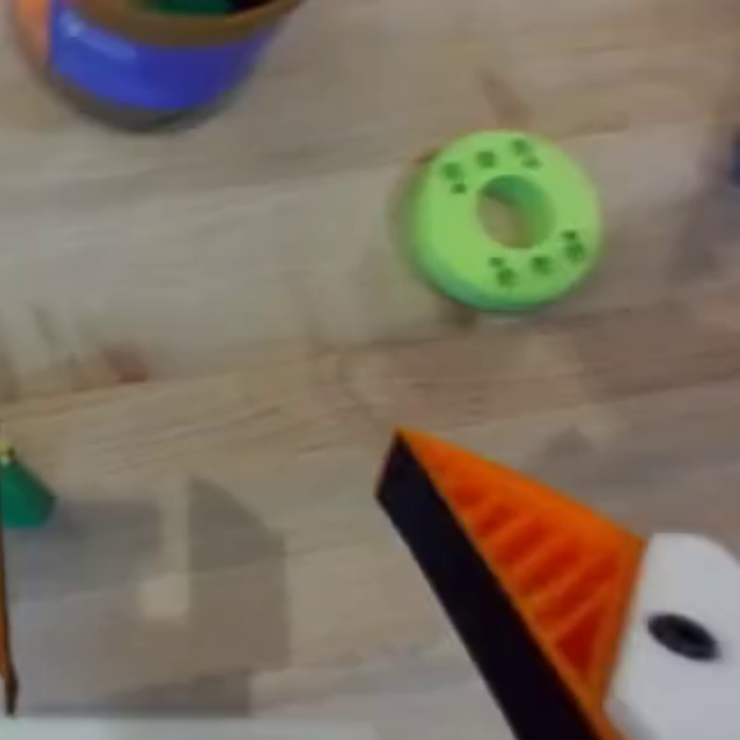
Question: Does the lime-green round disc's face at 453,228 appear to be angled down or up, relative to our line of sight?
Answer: Up

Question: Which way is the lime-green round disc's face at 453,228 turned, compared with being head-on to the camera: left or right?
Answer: Right

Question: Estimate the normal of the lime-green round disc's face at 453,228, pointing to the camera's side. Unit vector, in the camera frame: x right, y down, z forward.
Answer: x=0.43, y=-0.24, z=-0.87

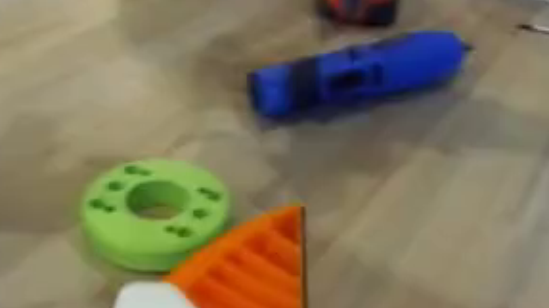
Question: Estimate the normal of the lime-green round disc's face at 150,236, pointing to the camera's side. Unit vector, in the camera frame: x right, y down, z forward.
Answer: x=0.07, y=-0.82, z=-0.57

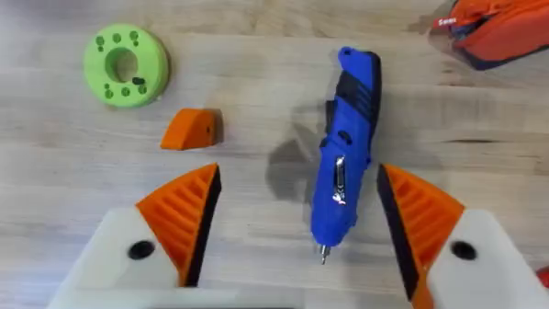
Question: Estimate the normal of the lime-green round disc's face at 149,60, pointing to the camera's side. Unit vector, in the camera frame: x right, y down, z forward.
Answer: x=-0.14, y=0.08, z=-0.99

